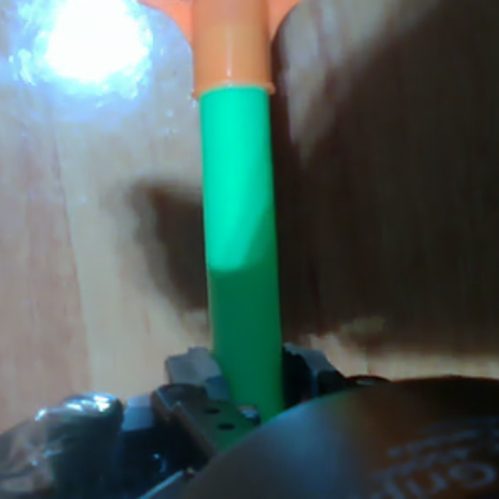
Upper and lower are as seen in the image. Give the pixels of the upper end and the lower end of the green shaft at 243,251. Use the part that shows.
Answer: 237,86 and 250,420
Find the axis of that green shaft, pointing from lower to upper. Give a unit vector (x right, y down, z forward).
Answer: x=-0.03, y=-1.00, z=0.07
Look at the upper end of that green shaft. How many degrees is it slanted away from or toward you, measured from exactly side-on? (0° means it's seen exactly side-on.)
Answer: Away by 4 degrees
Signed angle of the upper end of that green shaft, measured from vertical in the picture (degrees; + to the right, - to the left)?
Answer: -2
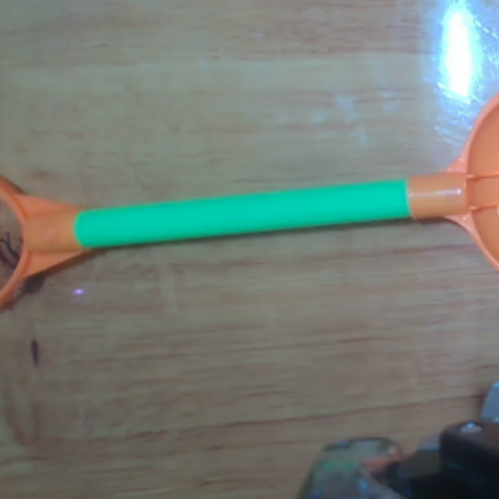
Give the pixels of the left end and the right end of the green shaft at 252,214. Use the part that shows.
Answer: 75,232 and 408,198
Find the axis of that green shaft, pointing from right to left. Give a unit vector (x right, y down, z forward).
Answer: x=-0.91, y=0.09, z=0.41
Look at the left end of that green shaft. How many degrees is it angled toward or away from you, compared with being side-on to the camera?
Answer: Away by 25 degrees
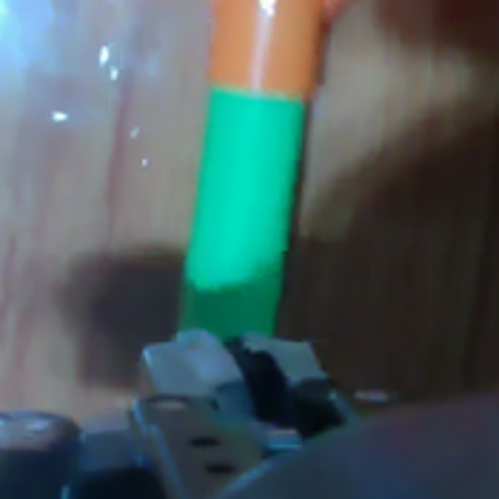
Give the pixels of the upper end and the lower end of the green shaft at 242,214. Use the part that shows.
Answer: 256,92 and 227,339
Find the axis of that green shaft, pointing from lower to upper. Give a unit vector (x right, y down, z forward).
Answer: x=0.12, y=-0.97, z=-0.23
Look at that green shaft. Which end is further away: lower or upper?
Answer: Lower
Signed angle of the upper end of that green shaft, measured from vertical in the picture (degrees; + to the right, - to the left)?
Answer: 7
